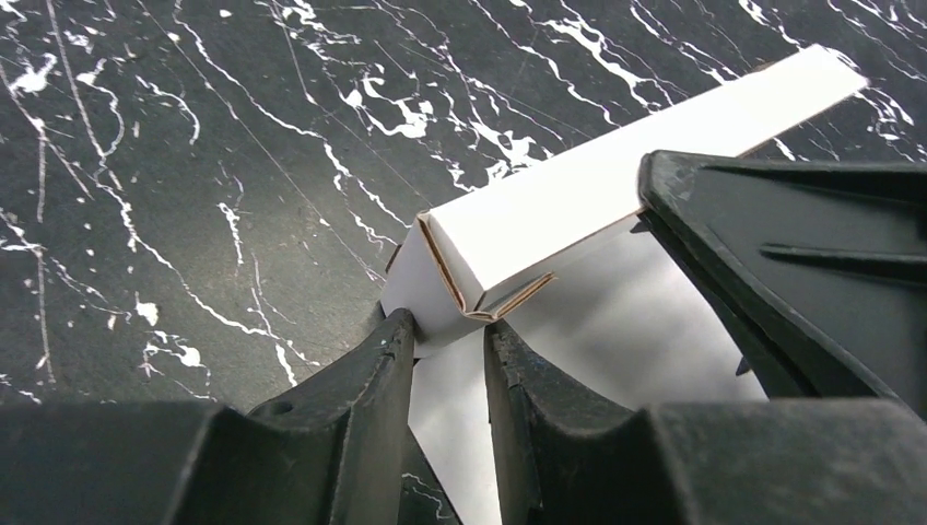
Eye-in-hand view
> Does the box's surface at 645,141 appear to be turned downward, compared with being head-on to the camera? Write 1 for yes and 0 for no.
0
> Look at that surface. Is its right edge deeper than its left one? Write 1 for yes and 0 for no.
1
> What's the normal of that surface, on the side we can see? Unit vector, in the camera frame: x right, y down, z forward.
x=0.14, y=-0.42, z=-0.89
